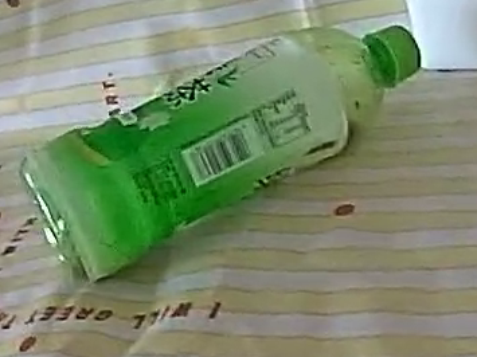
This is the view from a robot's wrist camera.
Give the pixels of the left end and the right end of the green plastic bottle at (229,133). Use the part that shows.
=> (46,231) and (414,39)
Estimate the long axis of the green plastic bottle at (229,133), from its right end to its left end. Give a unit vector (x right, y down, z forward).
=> x=-0.83, y=0.45, z=-0.33
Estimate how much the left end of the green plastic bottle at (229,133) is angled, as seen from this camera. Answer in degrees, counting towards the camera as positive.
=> 21
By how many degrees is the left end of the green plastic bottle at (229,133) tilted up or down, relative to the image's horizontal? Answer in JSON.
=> {"direction": "down", "degrees": 28}
